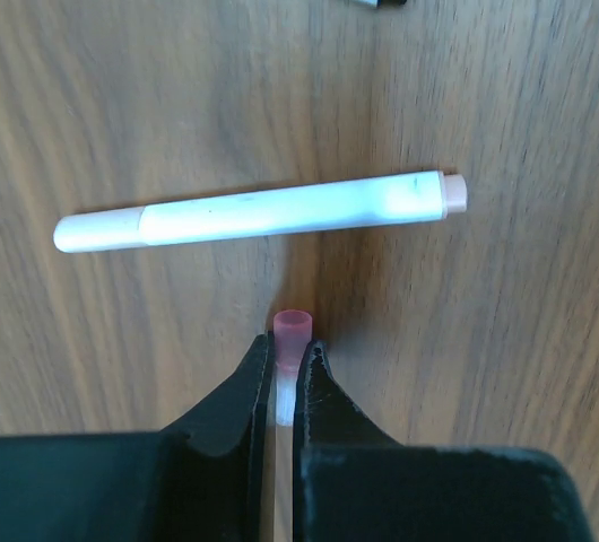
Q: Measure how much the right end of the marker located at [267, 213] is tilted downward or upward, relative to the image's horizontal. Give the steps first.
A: Ends: right [466, 192]; left [53, 237]
Result: Upward by 6°.
